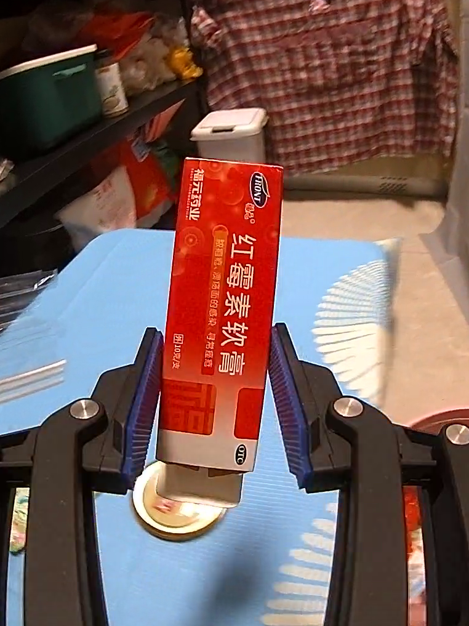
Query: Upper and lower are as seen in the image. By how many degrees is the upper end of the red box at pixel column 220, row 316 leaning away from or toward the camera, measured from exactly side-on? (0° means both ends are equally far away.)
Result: 4 degrees toward
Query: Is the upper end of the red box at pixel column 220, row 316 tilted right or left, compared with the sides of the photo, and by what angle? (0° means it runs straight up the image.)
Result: 5 degrees right
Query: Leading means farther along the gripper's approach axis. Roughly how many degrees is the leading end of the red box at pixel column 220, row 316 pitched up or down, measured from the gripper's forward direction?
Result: 68 degrees up
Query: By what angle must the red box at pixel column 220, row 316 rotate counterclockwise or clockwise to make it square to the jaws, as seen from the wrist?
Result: turn it 6 degrees counterclockwise
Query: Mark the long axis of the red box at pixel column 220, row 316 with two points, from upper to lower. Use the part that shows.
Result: column 234, row 161 and column 204, row 469
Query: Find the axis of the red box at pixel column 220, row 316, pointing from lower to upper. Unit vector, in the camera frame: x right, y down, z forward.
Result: (0.09, -0.99, -0.04)
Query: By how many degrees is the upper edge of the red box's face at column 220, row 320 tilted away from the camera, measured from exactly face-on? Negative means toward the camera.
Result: -4
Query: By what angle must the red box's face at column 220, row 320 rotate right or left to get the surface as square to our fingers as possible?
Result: turn it 1 degree right
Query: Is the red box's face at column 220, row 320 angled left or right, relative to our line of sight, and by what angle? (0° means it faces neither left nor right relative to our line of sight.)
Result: 0 degrees
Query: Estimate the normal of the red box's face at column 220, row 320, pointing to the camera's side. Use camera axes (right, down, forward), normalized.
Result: (0.04, 0.05, -1.00)
